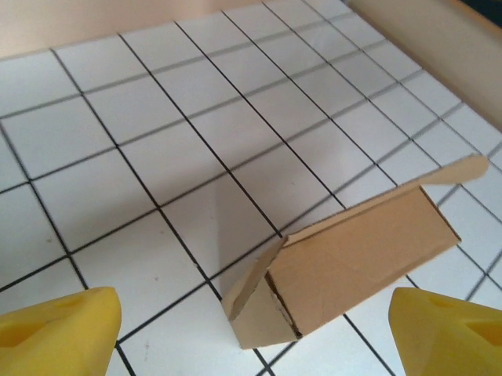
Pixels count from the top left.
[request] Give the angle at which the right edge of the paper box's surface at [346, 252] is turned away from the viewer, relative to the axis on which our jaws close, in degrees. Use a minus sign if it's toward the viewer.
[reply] 13
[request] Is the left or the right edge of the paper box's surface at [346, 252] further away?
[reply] right
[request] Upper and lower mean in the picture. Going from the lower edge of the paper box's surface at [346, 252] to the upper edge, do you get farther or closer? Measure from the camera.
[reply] farther
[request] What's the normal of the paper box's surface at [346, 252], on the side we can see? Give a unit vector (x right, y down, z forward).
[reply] x=0.22, y=-0.47, z=-0.85
